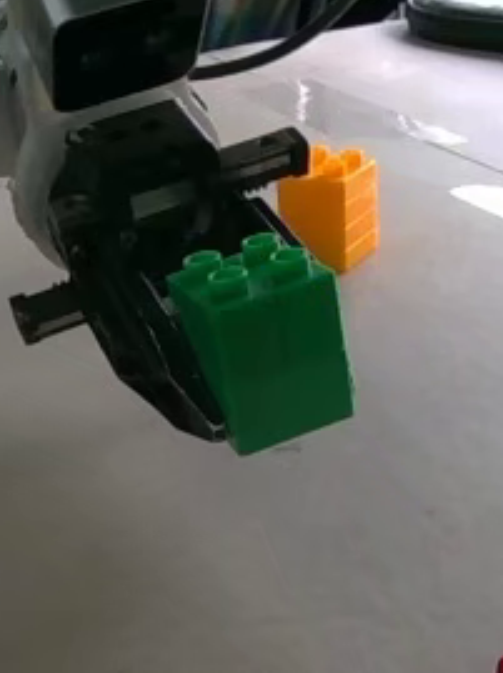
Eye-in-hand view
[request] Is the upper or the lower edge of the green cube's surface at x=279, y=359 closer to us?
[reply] the upper edge
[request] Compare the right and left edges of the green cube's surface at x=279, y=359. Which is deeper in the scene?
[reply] the right edge
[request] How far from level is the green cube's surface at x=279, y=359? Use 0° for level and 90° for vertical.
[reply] 88 degrees
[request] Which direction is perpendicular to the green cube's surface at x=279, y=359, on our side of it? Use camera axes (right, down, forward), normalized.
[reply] [0.27, 0.37, -0.89]
